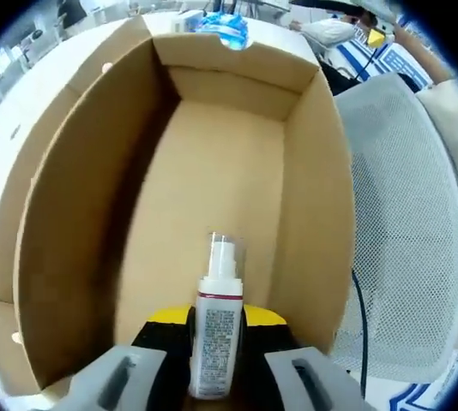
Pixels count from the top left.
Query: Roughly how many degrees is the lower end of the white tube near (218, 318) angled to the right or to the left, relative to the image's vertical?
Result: Left by 5 degrees
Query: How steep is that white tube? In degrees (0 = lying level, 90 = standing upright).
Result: 13 degrees
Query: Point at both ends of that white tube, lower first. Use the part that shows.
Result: (210, 399) and (224, 233)
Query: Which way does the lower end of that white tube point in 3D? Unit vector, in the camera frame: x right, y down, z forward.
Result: (-0.05, 0.86, -0.50)
